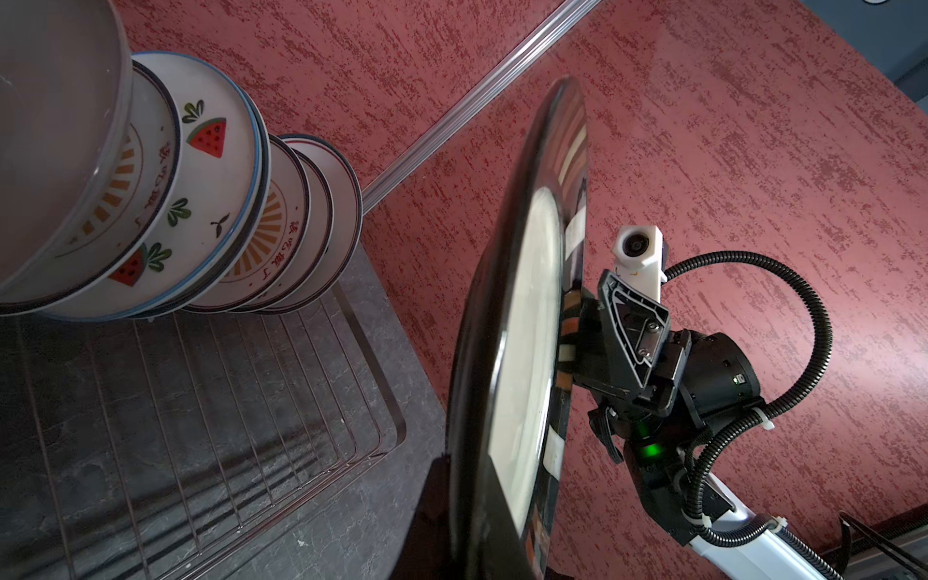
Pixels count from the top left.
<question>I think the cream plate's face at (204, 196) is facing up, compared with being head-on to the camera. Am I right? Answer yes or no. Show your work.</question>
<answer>Normal (right, down, forward): (-0.04, -0.23, -0.97)
Result: yes</answer>
